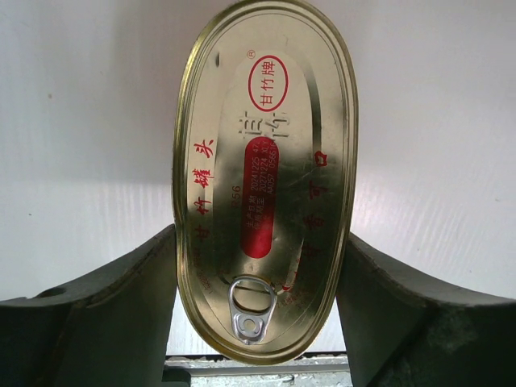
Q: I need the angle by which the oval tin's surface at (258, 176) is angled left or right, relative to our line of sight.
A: Left by 11°.
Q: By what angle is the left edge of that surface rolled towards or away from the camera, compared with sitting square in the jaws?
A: Away from the camera by 11°.
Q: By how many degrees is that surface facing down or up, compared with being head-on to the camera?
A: Down by 7°.
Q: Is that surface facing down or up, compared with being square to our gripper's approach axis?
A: Up.
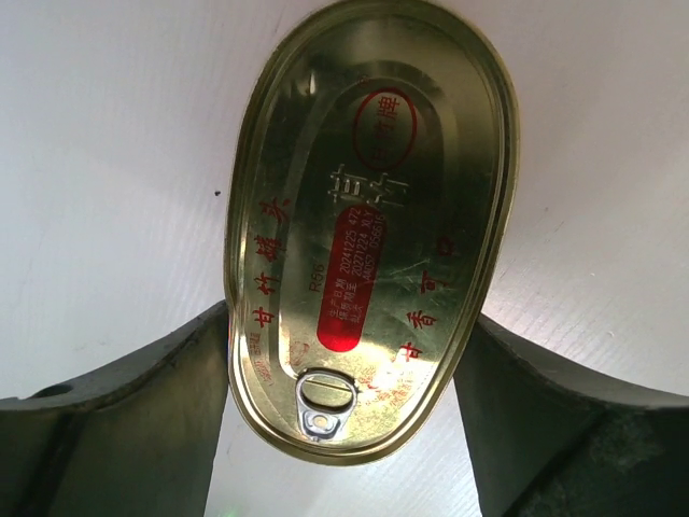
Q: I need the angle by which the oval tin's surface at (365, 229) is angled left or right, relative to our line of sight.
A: Left by 4°.
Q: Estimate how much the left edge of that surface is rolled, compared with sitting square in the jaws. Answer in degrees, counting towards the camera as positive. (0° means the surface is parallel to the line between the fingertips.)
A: -6
